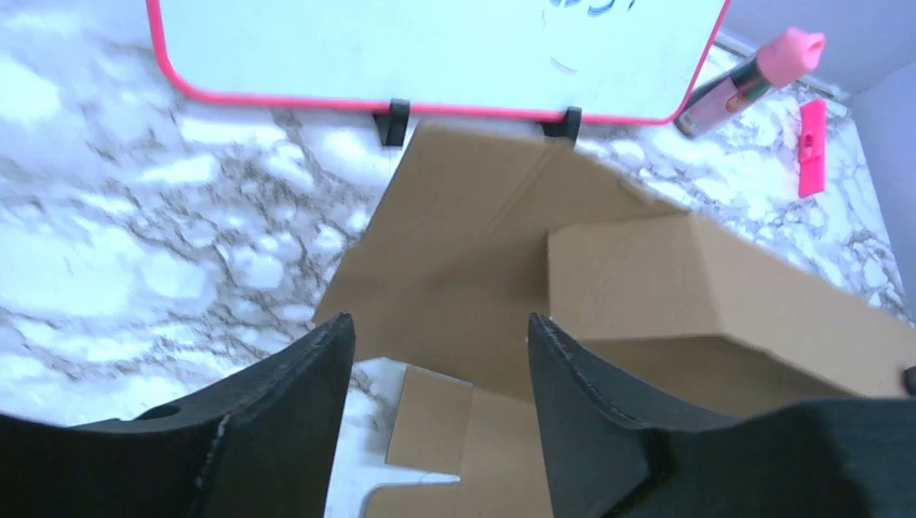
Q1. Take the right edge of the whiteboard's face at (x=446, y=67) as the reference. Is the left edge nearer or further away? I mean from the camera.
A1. nearer

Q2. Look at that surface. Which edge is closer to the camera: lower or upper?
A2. upper

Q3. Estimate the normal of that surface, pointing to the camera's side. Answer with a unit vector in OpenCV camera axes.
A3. [0.43, 0.54, -0.72]

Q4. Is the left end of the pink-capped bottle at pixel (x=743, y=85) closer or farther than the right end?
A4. farther

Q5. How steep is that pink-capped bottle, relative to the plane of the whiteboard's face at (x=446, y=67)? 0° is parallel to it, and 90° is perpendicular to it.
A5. 40 degrees

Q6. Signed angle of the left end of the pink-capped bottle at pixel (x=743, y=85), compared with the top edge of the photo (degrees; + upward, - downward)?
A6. -32

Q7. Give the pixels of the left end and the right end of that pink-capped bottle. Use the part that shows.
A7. (x=677, y=127) and (x=823, y=35)

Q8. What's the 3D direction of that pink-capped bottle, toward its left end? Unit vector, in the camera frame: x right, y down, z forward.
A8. [-0.44, 0.29, 0.85]

